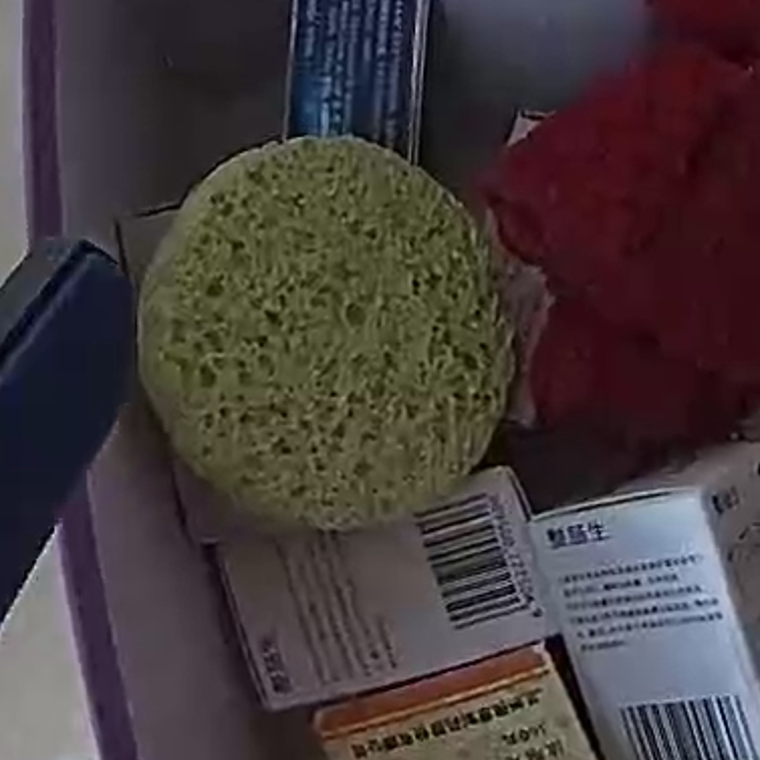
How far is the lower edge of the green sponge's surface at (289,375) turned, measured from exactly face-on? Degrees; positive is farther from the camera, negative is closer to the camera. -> 3
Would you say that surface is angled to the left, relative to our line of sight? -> No
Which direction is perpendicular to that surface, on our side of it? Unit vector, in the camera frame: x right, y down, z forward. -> x=0.39, y=0.05, z=-0.92
